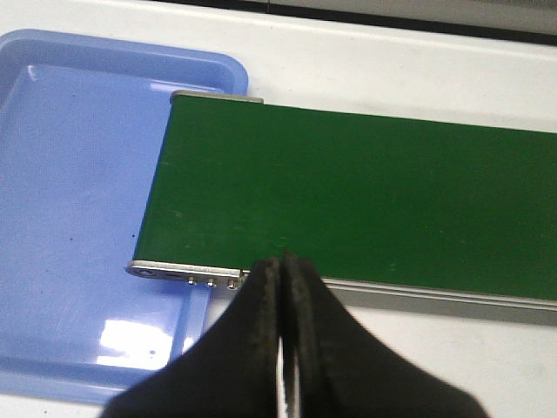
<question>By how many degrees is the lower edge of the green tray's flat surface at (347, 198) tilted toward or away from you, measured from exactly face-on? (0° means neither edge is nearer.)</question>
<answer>Toward by 26°.</answer>
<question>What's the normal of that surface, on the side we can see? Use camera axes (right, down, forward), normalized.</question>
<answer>(0.06, -0.41, -0.91)</answer>
